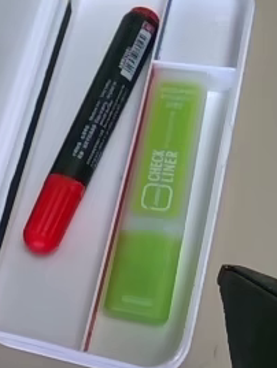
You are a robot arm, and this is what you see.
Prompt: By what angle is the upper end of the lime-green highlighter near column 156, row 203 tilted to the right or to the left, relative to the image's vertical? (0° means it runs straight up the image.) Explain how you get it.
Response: Ends: upper column 179, row 80; lower column 133, row 321
Result: to the right by 11°

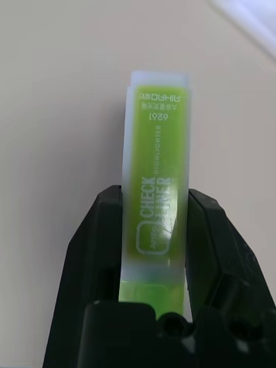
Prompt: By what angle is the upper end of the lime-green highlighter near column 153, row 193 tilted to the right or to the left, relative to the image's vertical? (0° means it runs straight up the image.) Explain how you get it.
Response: Ends: upper column 157, row 71; lower column 150, row 316
Result: to the right by 2°

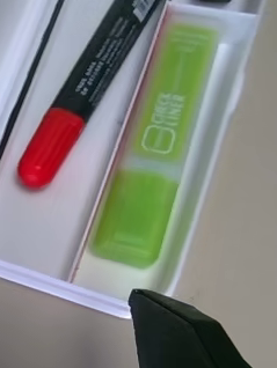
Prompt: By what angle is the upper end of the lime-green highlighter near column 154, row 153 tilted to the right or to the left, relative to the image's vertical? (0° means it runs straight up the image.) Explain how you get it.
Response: Ends: upper column 194, row 24; lower column 119, row 262
Result: to the right by 18°

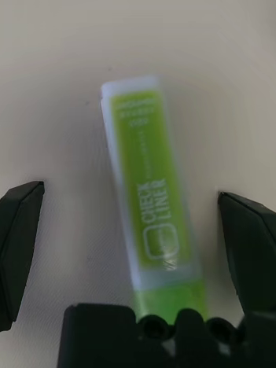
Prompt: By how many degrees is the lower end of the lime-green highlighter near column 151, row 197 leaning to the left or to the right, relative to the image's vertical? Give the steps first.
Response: Ends: lower column 174, row 322; upper column 129, row 78
Result: to the right by 10°

